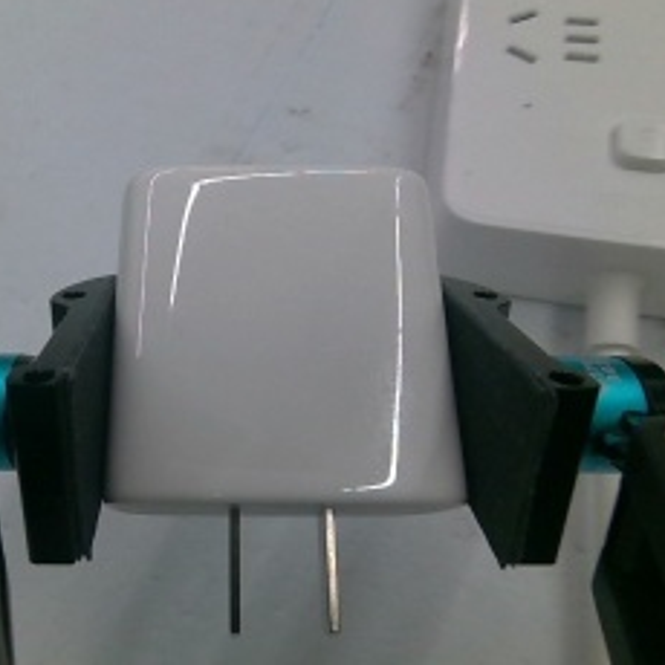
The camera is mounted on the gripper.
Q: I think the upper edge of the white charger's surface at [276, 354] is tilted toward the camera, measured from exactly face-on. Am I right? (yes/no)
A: No
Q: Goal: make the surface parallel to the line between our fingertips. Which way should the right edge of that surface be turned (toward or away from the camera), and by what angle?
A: Turn it away from the camera by 4 deg
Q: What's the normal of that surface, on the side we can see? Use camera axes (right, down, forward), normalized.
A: x=0.11, y=-0.28, z=-0.95
